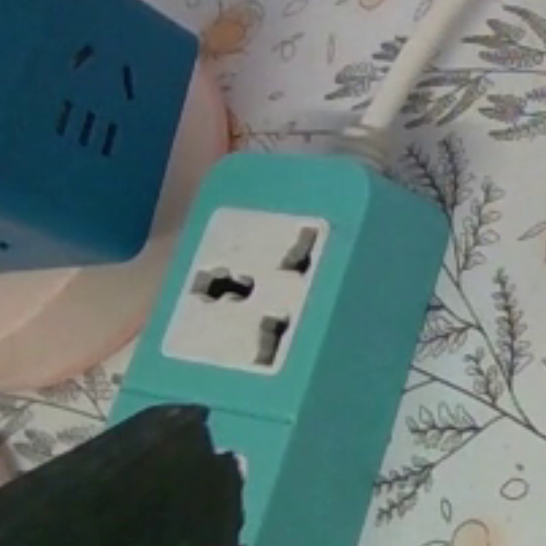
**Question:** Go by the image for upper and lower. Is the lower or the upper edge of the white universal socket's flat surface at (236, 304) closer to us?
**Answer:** Lower.

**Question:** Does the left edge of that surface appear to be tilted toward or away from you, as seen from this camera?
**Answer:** Away.

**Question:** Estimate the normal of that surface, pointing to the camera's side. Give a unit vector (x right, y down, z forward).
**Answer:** x=-0.62, y=-0.29, z=-0.73

